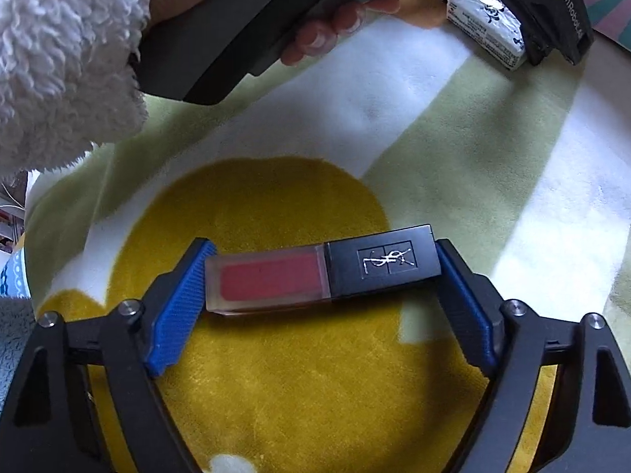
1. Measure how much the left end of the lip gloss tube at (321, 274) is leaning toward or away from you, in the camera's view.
2 degrees away
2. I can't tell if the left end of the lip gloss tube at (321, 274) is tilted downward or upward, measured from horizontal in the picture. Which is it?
down
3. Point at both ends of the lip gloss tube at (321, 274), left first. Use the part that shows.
(204, 291) and (436, 246)
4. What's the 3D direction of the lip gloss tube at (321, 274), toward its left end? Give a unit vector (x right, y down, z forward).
[-0.98, 0.19, 0.02]
